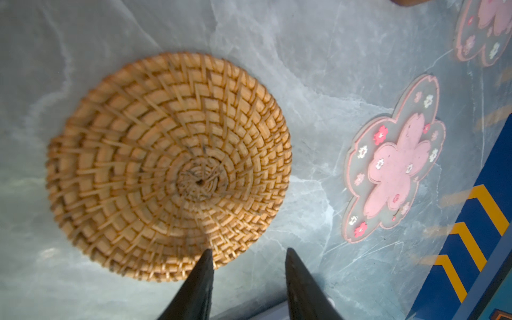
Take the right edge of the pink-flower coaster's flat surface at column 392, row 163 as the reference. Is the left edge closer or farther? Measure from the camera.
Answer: Closer
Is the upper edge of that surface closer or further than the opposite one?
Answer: Closer
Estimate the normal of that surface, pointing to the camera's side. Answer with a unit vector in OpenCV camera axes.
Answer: [0.44, 0.33, -0.83]
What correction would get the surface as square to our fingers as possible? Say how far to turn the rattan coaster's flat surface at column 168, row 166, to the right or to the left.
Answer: Turn it left by 25°
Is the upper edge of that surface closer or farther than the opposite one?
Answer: Closer
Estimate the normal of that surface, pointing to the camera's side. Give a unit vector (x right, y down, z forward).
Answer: [0.44, 0.33, -0.84]
